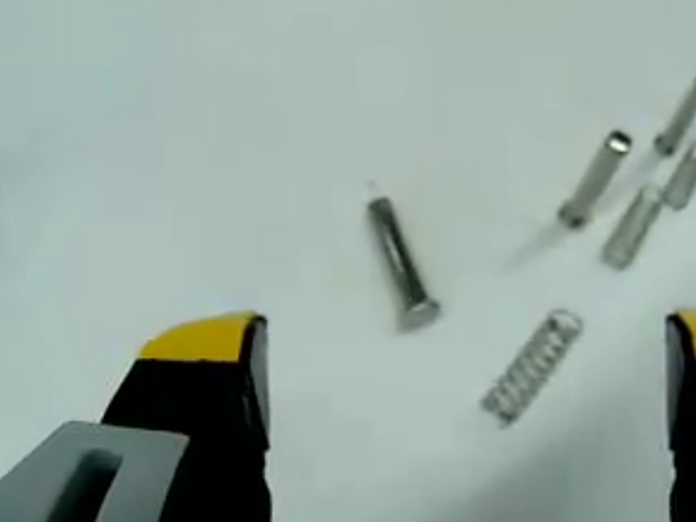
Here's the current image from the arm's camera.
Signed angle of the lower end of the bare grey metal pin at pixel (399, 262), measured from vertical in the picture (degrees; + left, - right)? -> -21
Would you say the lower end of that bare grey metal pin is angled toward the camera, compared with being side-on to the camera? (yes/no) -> Yes.
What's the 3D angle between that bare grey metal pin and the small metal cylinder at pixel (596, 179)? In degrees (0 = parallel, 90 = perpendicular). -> 88°.
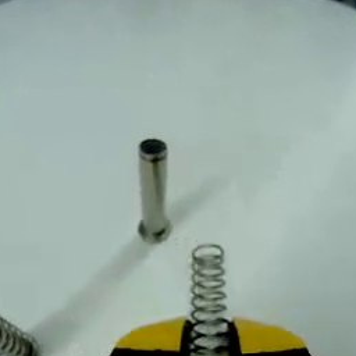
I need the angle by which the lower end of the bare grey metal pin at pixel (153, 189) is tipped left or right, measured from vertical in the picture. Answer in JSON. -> {"direction": "right", "degrees": 2}
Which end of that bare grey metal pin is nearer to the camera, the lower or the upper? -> Upper.
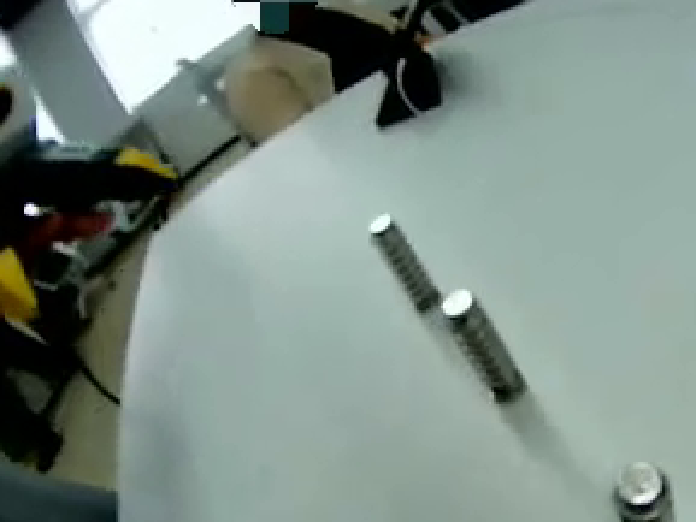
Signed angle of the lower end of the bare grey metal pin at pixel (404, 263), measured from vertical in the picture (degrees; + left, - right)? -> -31
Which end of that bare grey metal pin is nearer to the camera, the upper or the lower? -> Upper.
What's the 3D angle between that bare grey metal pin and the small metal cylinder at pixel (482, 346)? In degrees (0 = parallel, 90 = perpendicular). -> 2°.
